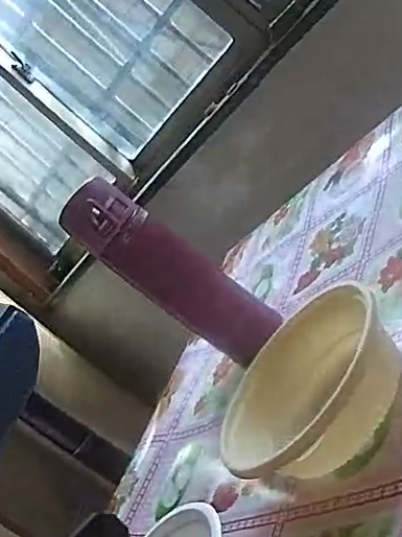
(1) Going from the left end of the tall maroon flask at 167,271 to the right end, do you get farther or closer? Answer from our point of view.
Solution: Farther.
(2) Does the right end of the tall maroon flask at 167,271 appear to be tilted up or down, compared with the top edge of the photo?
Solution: Down.
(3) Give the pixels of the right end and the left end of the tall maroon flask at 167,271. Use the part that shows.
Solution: 264,345 and 73,194
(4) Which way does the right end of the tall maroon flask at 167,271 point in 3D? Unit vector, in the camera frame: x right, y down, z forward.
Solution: (0.76, 0.61, 0.22)
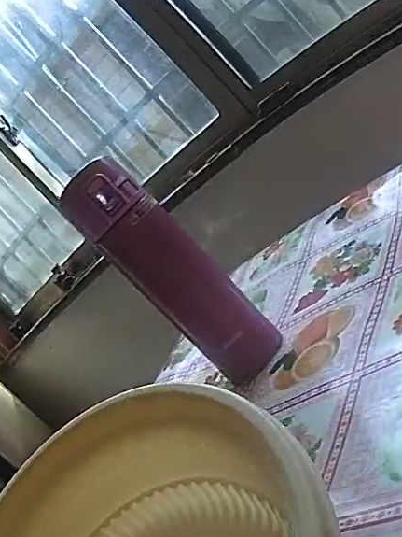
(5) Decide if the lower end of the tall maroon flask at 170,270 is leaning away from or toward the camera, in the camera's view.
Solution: Away from the camera.
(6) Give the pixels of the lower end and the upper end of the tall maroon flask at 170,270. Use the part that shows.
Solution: 264,367 and 77,173
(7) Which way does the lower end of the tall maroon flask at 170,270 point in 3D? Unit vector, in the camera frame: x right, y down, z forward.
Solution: (0.68, 0.72, 0.17)
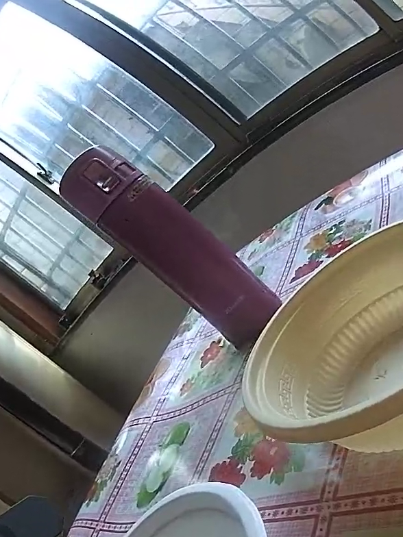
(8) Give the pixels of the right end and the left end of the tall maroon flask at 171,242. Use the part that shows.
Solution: 264,331 and 73,161
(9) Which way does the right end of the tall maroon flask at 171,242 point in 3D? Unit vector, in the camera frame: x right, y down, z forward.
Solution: (0.70, 0.69, 0.17)
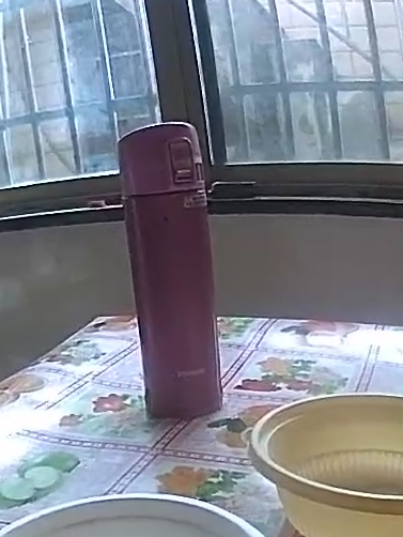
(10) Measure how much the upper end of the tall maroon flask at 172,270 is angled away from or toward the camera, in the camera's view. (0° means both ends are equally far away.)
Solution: 11° toward the camera.
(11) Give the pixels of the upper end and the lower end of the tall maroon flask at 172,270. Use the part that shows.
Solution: 151,124 and 188,417
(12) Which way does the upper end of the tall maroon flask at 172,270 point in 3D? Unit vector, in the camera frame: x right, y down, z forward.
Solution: (-0.09, -0.98, -0.19)
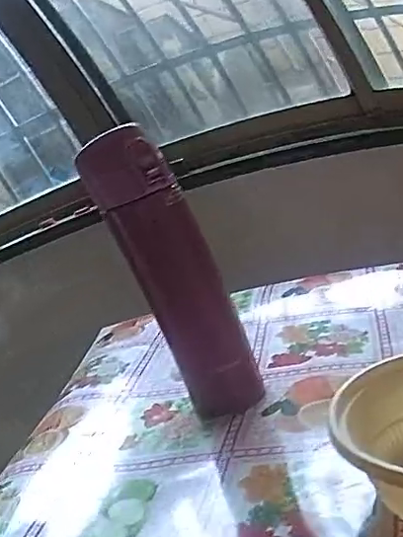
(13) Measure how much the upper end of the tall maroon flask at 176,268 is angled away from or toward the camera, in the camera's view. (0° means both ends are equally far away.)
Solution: 13° toward the camera.
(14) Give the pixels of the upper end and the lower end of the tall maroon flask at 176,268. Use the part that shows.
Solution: 102,132 and 235,413
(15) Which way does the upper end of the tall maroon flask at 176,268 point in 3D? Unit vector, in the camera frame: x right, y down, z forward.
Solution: (-0.35, -0.91, -0.23)
